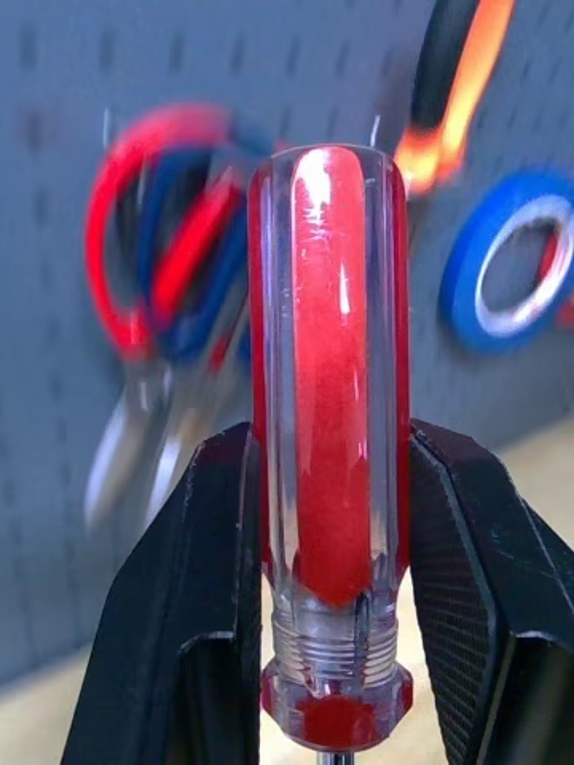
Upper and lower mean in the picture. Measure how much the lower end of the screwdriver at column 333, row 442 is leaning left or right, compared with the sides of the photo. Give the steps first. Ends: lower column 336, row 764; upper column 330, row 145
Result: 1° right
